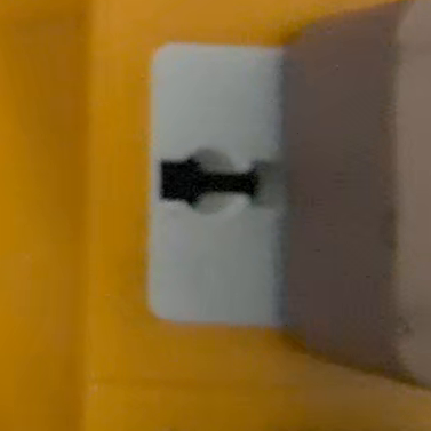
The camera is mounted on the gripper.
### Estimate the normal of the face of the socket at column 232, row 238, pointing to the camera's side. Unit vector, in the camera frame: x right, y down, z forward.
(0.68, 0.03, -0.73)

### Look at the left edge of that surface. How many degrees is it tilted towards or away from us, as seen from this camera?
towards by 43°

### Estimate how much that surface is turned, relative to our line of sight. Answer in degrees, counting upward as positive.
-4

